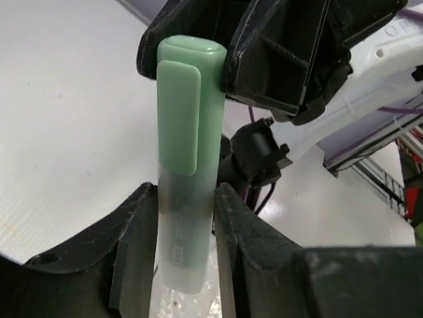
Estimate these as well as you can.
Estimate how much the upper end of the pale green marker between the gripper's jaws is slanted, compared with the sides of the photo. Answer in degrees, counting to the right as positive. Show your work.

Ends: upper (195, 36); lower (181, 293)
Result: 3

